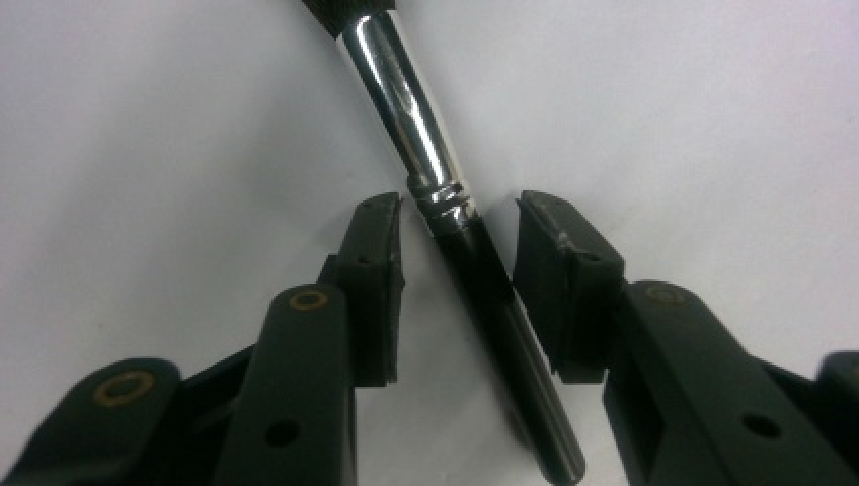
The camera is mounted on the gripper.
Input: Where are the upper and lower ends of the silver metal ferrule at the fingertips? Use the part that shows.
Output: x=362, y=18 and x=460, y=229
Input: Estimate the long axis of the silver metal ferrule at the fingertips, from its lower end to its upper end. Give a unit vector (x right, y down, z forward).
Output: x=-0.43, y=-0.87, z=-0.25
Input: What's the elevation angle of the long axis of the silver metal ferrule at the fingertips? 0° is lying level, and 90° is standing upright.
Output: 2 deg.
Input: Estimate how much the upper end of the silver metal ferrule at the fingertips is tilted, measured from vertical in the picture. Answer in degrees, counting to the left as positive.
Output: 25
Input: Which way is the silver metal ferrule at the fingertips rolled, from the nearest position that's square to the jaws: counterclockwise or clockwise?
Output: CCW.
